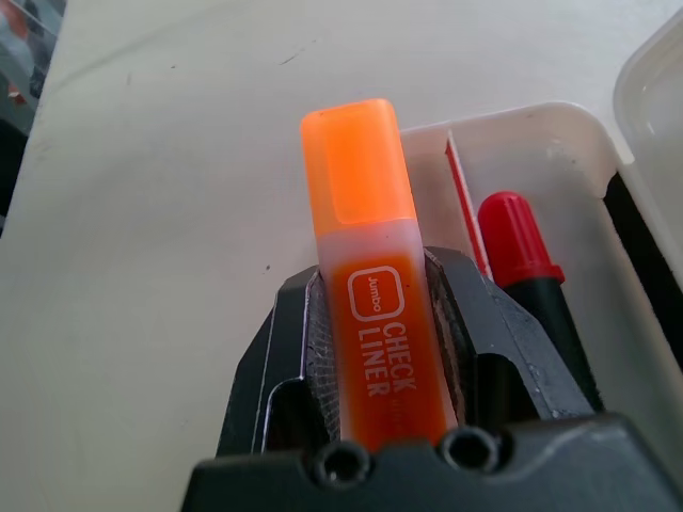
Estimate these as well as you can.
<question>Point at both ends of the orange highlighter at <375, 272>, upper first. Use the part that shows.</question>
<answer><353, 103> and <398, 448></answer>
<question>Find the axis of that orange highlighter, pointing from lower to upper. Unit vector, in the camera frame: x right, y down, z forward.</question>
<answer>(-0.11, -0.97, 0.23)</answer>
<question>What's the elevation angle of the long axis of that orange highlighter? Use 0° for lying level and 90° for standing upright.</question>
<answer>13°</answer>
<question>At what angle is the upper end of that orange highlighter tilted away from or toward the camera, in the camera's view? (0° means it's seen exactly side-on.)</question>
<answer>13° away from the camera</answer>
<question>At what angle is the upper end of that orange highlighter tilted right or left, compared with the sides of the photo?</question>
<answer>7° left</answer>
